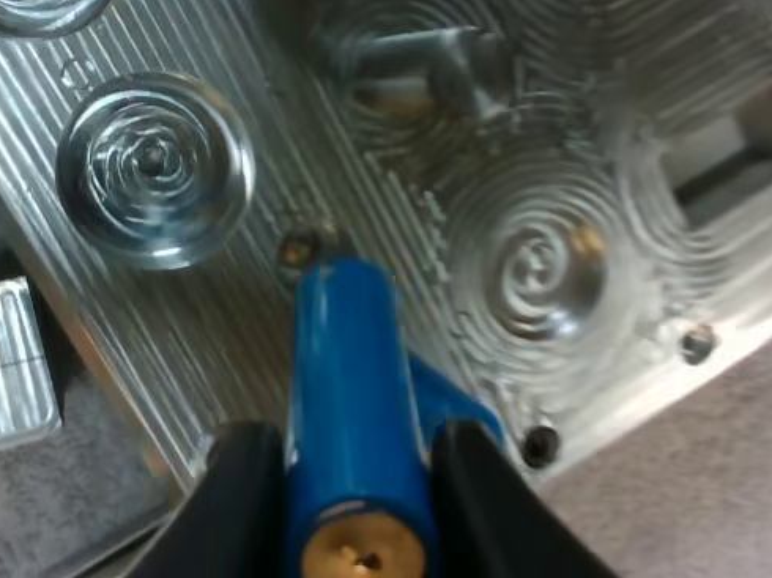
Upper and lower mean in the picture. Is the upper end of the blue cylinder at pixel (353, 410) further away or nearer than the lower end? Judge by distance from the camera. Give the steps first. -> Ends: upper (347, 259); lower (359, 574)
Axis, lower to upper (right, down, forward): (-0.05, -0.39, 0.92)
Result: Further away
